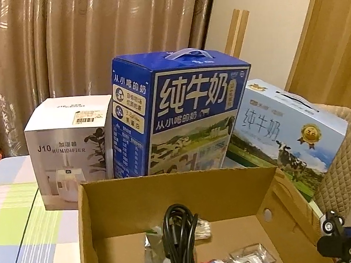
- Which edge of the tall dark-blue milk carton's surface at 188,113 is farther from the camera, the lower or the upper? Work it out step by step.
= Normal (right, down, forward): [0.68, 0.41, -0.61]
Result: Lower
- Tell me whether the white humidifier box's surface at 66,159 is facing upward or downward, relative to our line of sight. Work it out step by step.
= Normal (right, down, forward): [0.12, 0.48, -0.87]
Result: Down
